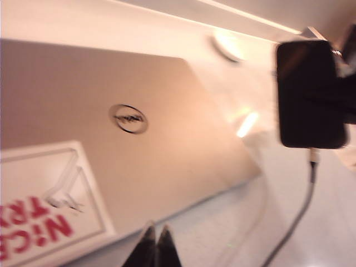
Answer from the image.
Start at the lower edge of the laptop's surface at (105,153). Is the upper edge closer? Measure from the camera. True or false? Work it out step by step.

Normal (right, down, forward): (0.49, -0.57, -0.66)
Result: false

